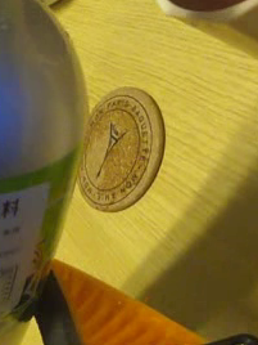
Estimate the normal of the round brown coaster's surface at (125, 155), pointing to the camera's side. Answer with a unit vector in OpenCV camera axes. [-0.71, -0.20, -0.68]
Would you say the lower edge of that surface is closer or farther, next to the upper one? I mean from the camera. closer
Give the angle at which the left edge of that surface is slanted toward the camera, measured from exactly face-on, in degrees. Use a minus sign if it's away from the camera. -47
